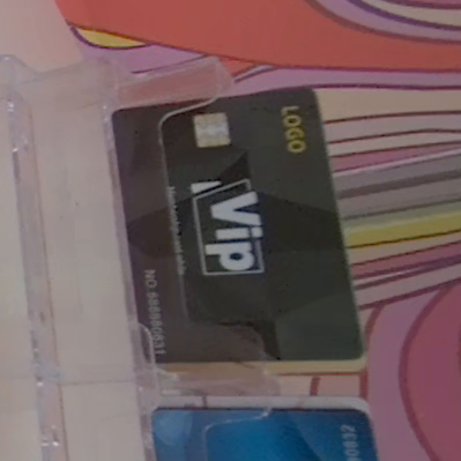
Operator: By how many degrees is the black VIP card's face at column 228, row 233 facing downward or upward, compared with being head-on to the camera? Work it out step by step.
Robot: Normal (right, down, forward): (0.32, -0.27, -0.91)
Result: 17° up
